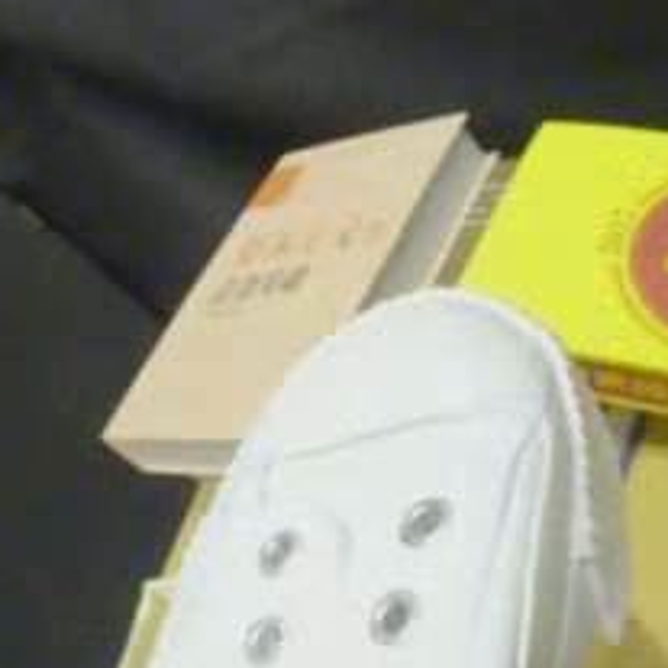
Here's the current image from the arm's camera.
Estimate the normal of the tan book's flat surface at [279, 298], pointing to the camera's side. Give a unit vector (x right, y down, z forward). x=-0.56, y=-0.61, z=-0.57
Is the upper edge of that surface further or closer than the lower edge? Further
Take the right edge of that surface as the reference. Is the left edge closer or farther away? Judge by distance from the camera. Farther away
